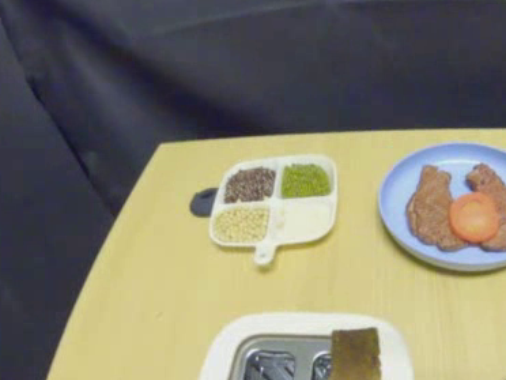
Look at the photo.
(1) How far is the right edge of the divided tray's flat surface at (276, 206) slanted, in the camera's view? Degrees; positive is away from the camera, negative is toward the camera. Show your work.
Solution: Normal (right, down, forward): x=-0.21, y=-0.70, z=-0.69
Result: -14
